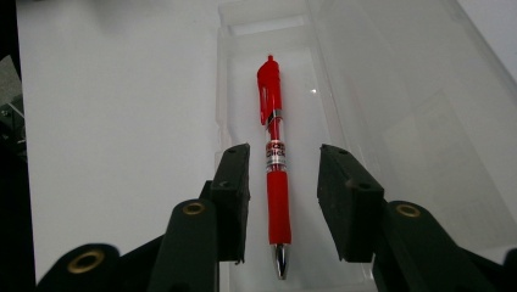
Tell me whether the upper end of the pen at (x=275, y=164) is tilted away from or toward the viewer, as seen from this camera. away
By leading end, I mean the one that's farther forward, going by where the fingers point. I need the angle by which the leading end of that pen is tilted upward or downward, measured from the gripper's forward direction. 43° up
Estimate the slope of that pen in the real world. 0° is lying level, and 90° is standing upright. 0°
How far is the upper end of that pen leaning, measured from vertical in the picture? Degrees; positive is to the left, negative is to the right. 4
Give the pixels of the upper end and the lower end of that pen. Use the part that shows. (x=267, y=55) and (x=283, y=279)
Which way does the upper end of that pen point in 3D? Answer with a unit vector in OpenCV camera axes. [-0.03, -0.87, 0.49]
